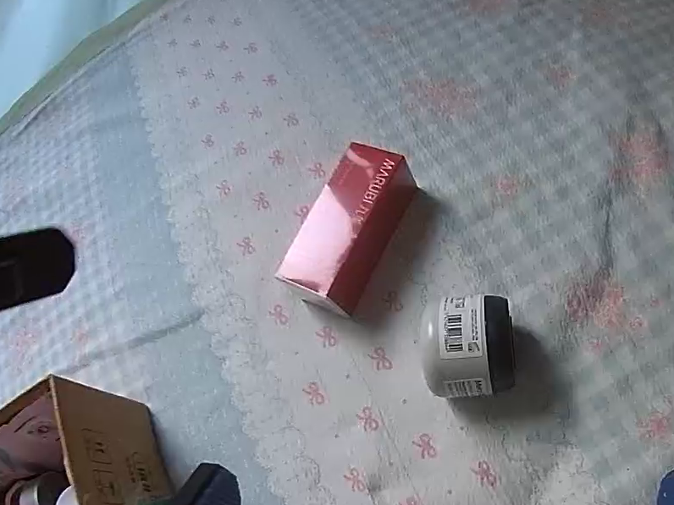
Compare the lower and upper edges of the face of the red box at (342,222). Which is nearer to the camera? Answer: lower
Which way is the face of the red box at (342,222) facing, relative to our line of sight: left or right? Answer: left
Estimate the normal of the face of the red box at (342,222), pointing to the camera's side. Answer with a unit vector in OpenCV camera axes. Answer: [-0.34, -0.39, -0.85]
